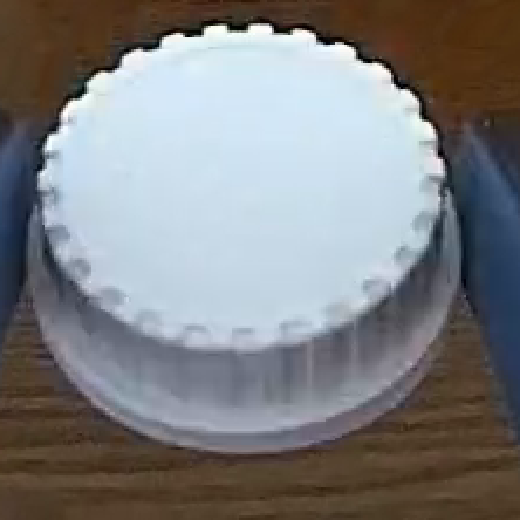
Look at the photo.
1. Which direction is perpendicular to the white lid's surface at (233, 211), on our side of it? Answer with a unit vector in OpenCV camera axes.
(-0.02, -0.54, -0.84)
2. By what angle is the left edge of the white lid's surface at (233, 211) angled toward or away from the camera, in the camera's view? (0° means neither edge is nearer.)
away by 2 deg
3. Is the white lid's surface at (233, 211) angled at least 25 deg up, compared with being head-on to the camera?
yes
